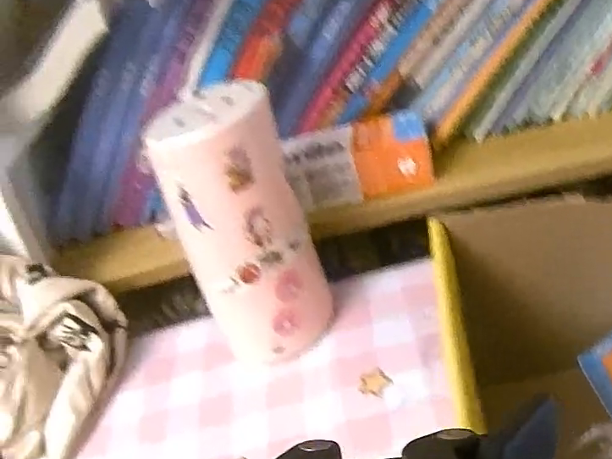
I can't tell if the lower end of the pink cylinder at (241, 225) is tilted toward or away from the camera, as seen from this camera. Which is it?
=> Away
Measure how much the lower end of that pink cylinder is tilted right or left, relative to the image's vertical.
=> 19° right
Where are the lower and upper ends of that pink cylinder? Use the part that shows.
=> (293, 356) and (202, 90)
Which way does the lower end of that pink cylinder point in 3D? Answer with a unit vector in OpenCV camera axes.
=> [0.28, 0.84, 0.47]
